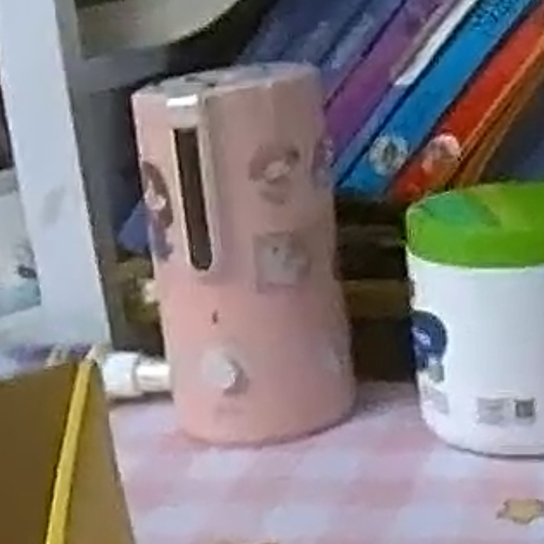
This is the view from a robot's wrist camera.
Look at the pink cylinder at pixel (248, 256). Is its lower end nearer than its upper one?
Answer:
No
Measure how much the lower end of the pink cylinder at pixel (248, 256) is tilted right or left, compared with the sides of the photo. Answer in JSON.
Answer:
{"direction": "right", "degrees": 5}
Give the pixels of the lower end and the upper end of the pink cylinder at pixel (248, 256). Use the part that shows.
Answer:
(267, 445) and (232, 68)
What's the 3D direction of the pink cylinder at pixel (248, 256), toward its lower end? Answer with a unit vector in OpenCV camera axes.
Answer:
(0.10, 0.97, 0.24)
